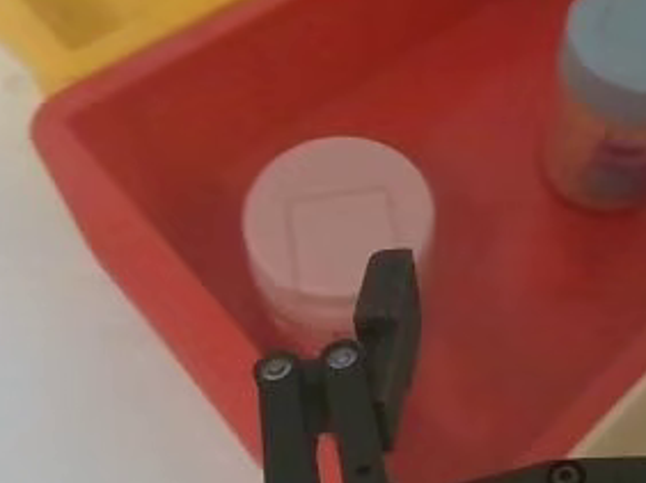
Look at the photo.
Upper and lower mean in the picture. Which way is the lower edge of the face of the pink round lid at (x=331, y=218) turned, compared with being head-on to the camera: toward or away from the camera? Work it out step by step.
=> Normal (right, down, forward): x=-0.08, y=-0.45, z=-0.89
Result: toward
